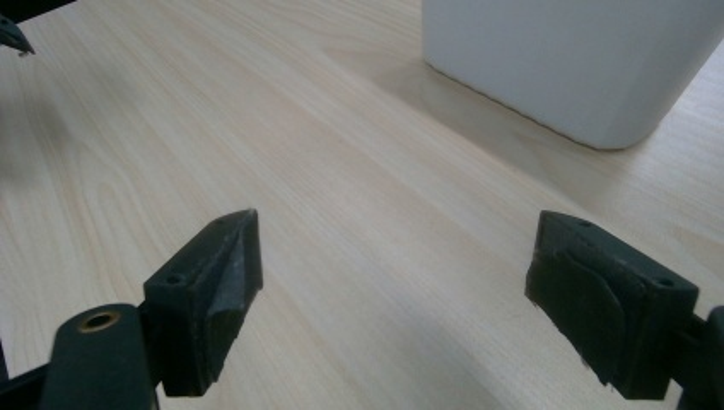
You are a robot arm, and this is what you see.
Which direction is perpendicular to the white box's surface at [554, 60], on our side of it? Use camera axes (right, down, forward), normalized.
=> x=-0.74, y=0.60, z=-0.30
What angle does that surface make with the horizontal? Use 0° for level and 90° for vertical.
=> 89 degrees
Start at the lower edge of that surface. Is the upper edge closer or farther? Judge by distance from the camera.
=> closer
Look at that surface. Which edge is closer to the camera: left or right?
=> right
